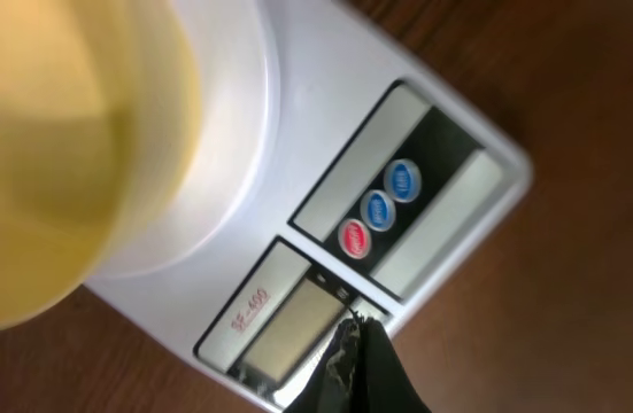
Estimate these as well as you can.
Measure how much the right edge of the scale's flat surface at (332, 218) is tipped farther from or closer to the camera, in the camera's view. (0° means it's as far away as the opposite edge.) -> 7 degrees closer to the camera
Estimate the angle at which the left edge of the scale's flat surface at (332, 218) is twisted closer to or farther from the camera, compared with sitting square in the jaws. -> 1 degree farther from the camera
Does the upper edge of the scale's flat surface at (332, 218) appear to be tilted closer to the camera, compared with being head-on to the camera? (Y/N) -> Y
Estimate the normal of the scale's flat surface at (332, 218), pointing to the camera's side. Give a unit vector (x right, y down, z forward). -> (-0.16, 0.25, -0.95)
